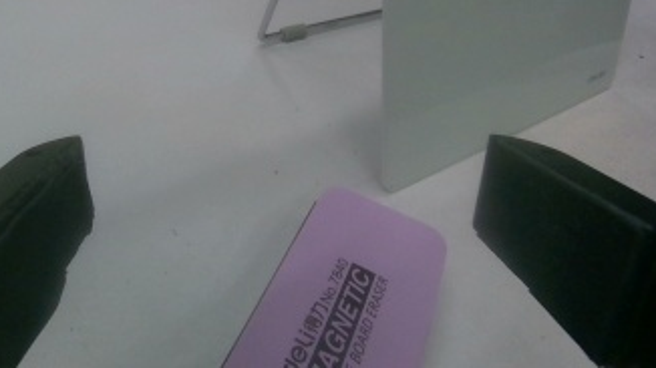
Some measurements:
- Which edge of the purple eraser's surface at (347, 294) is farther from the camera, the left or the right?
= The right edge.
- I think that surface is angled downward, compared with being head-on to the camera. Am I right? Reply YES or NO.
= NO
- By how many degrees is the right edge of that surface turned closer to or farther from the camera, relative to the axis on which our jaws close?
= Farther from the camera by 5°.
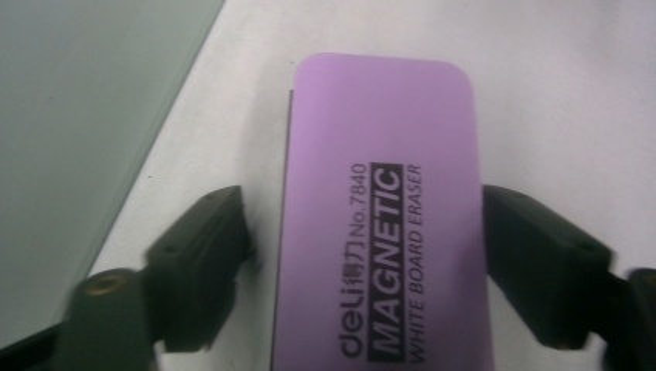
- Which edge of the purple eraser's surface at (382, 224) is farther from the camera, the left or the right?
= The right edge.
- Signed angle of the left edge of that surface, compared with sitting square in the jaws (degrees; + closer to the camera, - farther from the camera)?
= 5
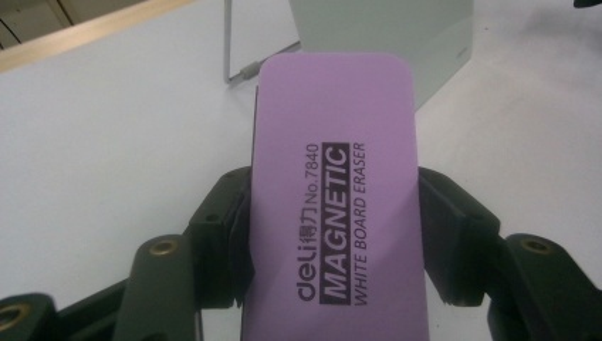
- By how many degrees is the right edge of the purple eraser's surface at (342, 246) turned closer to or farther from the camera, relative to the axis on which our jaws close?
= Farther from the camera by 1°.
